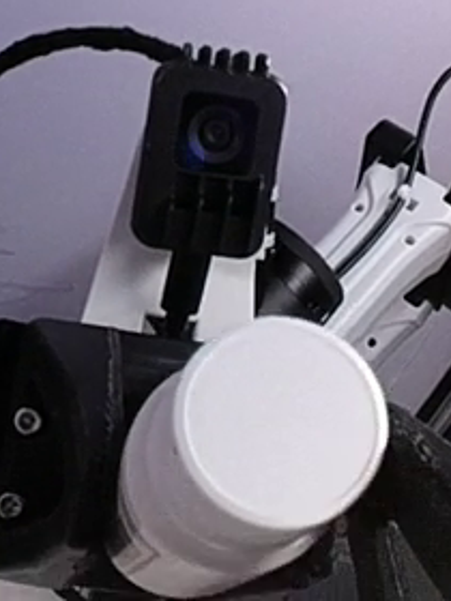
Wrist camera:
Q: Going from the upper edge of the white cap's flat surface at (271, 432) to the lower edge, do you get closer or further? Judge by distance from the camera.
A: closer
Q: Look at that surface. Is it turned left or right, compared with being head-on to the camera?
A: right
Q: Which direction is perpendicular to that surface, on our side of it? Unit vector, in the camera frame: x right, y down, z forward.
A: (0.23, -0.40, -0.89)
